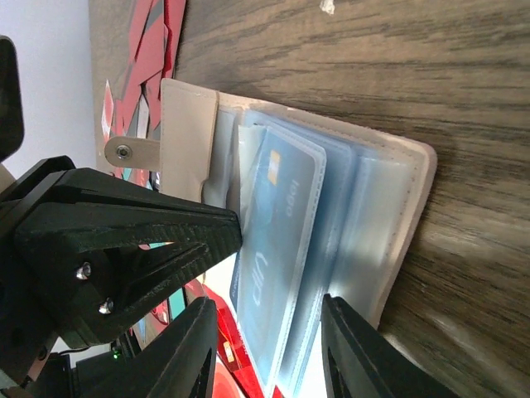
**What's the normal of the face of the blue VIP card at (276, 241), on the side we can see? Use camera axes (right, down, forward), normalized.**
[-0.90, 0.01, -0.43]

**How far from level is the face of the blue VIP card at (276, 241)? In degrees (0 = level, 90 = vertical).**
10 deg.

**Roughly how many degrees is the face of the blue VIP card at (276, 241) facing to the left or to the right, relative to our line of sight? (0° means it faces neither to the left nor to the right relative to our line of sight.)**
Left by 63 deg.

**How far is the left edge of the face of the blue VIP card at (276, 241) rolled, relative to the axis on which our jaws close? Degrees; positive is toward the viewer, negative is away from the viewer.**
-64

